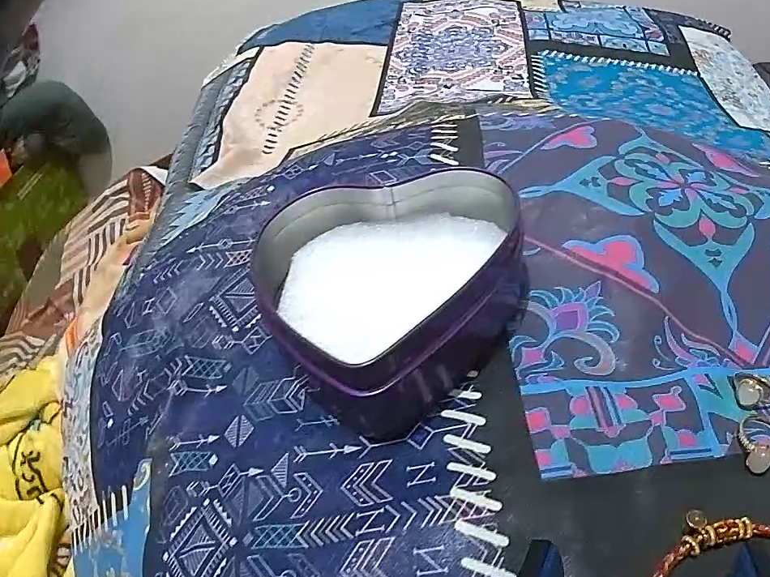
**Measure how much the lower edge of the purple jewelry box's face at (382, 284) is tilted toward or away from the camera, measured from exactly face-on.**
toward by 51 degrees

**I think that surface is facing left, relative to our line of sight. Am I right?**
yep

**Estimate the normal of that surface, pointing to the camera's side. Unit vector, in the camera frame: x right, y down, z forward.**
(-0.16, -0.77, -0.62)

